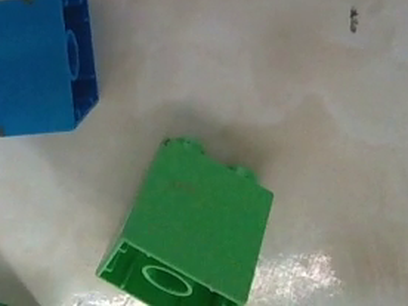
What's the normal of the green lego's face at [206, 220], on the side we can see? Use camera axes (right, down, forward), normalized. [0.29, -0.45, -0.85]
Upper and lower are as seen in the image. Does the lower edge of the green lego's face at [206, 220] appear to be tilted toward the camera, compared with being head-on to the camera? yes
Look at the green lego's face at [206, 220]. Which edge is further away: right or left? right
